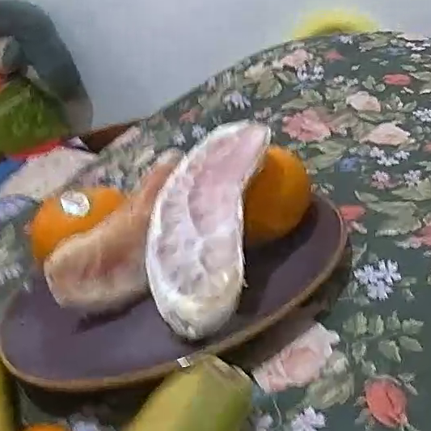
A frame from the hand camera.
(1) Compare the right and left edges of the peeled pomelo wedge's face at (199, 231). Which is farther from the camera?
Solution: The left edge
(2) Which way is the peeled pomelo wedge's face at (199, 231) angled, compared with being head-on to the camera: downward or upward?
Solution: Upward
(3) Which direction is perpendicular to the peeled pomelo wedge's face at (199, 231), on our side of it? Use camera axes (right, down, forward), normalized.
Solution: [-0.37, -0.52, -0.77]
